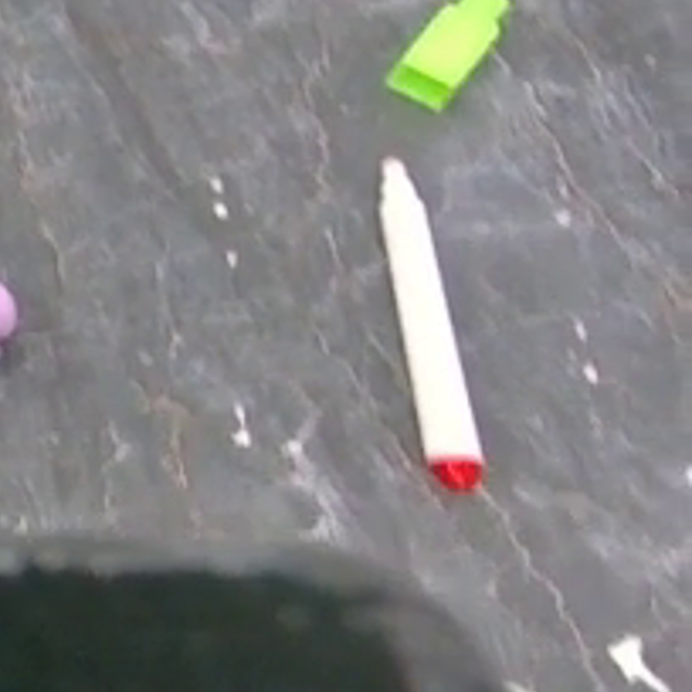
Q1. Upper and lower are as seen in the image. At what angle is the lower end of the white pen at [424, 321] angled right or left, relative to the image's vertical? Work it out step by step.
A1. Ends: lower [458, 490]; upper [392, 160]
Result: 11° right.

